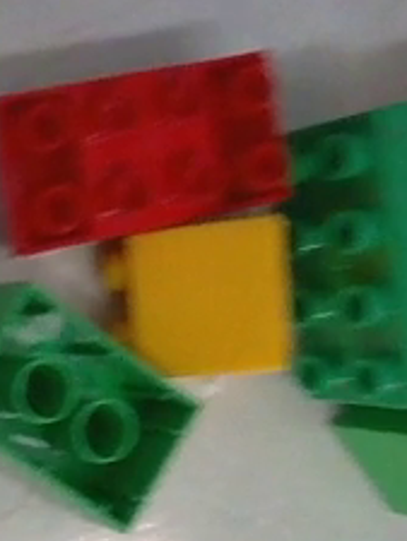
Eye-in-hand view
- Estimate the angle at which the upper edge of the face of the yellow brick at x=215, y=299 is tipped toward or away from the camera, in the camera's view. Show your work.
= Normal (right, down, forward): x=-0.05, y=0.04, z=-1.00
Result: toward by 4 deg
